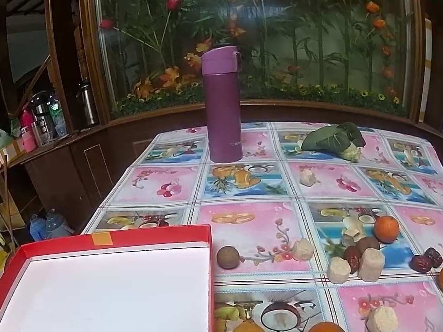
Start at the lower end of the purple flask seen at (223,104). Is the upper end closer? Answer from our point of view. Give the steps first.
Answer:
Ends: upper (218,46); lower (227,162)
Axis, lower to upper (right, down, forward): x=-0.08, y=-0.91, z=-0.41
Result: yes
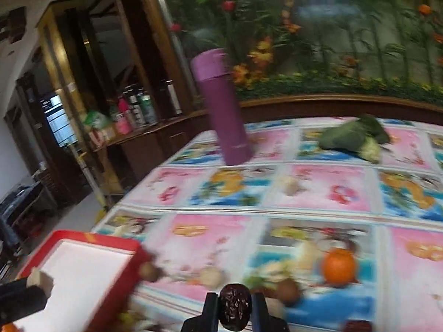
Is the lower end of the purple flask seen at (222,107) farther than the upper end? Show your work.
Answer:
Ends: lower (241,164); upper (202,51)
Axis, upper to lower (right, down, forward): x=0.31, y=0.87, z=0.39
Result: yes
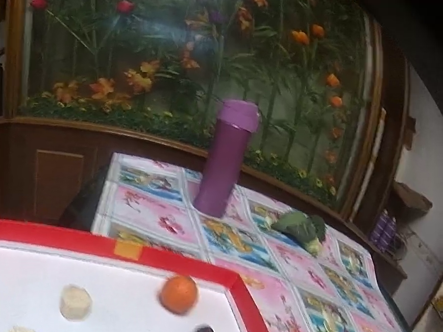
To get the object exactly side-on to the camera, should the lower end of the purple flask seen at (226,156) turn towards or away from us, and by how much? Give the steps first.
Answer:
Ends: lower (206,214); upper (243,98)
Axis, upper to lower (right, down, forward): x=-0.36, y=0.92, z=0.16
Result: turn it towards us by 7°
